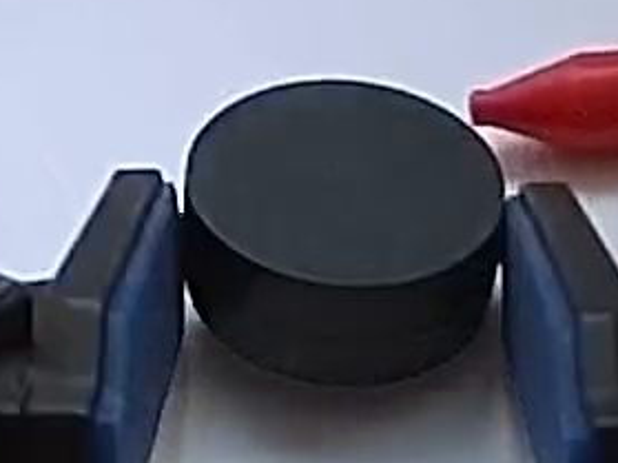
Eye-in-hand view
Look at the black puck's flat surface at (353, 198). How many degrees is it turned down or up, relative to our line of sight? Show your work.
Normal (right, down, forward): (0.05, -0.64, -0.77)
Result: Up by 41 degrees.
